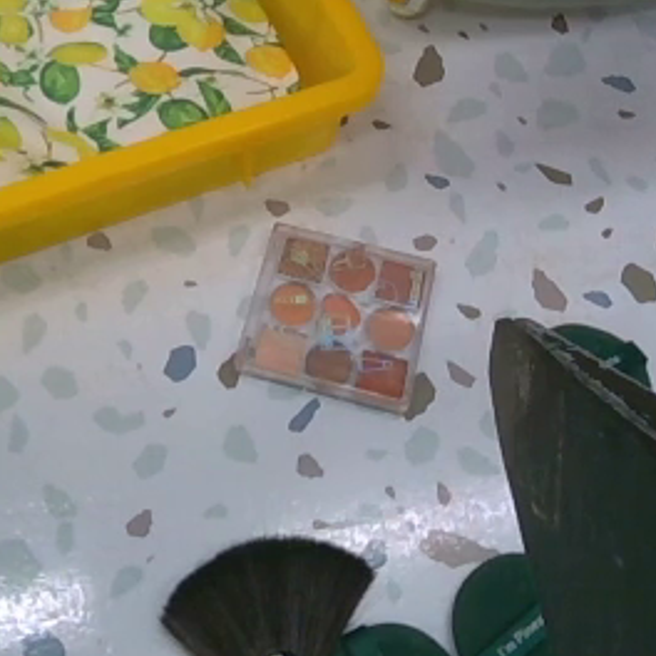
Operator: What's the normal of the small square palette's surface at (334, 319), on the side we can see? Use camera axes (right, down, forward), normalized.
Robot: (0.07, -0.33, -0.94)
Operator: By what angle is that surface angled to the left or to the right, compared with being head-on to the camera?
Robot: 4° to the right
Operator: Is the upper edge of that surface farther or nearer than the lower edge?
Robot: Farther
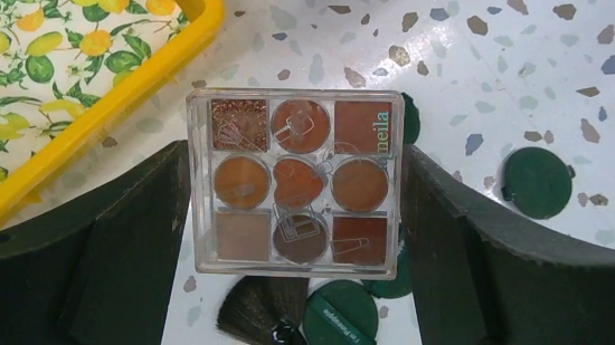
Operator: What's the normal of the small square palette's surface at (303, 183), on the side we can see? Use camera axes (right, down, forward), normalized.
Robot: (-0.07, 0.35, -0.93)
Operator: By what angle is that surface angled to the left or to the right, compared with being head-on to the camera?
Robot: 5° to the left
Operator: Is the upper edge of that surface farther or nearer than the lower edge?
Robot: Nearer
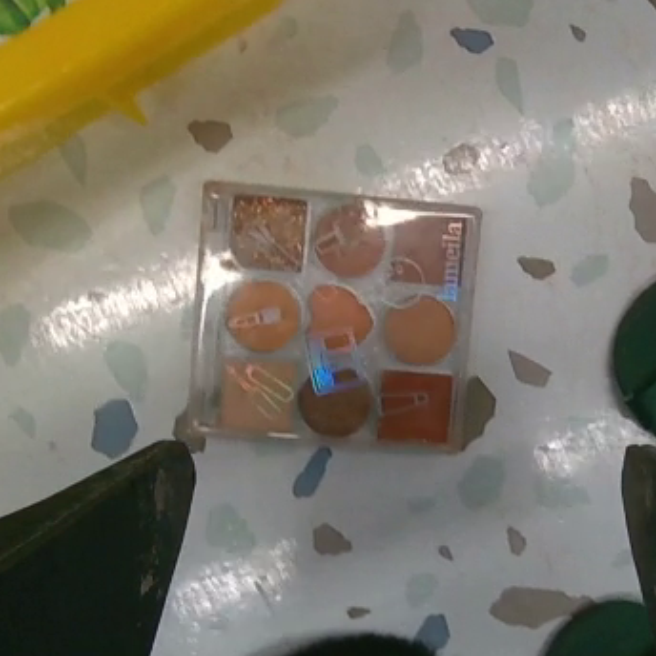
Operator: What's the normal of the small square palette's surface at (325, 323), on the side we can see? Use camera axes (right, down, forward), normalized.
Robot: (-0.11, -0.02, -0.99)
